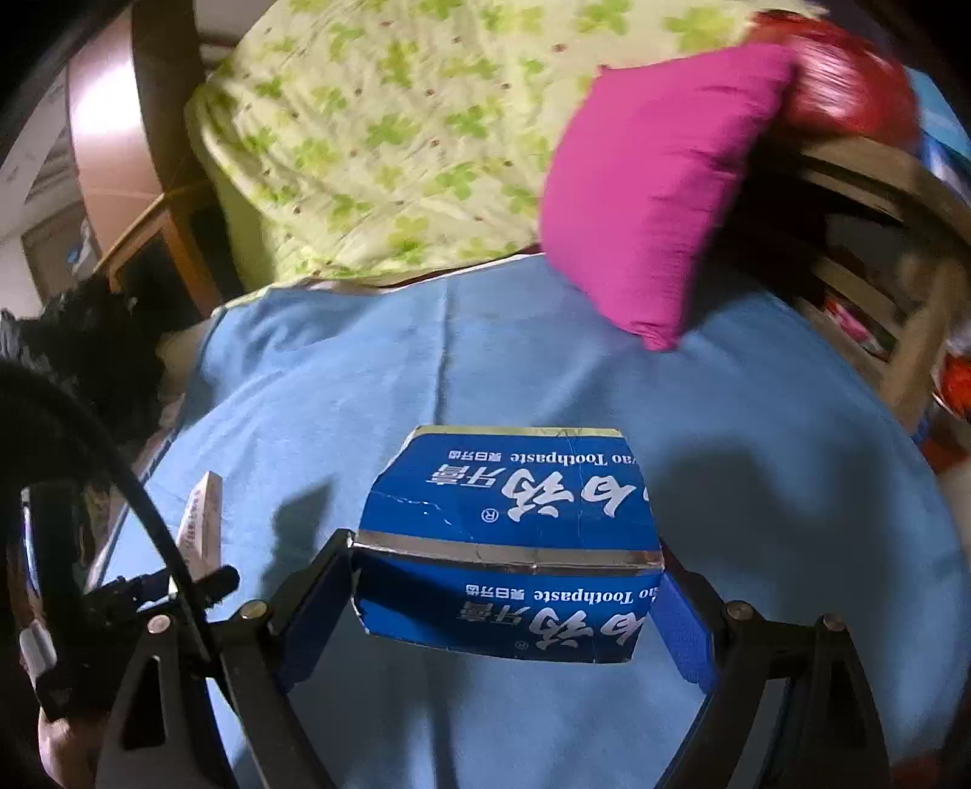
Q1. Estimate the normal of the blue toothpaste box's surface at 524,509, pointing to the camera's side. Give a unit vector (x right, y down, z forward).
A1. [-0.08, -0.87, -0.48]

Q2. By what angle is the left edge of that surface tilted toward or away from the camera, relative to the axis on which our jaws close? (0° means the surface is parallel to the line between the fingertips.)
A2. away from the camera by 4 degrees

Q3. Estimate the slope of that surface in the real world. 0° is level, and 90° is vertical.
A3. 12 degrees

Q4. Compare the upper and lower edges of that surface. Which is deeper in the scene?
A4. the upper edge

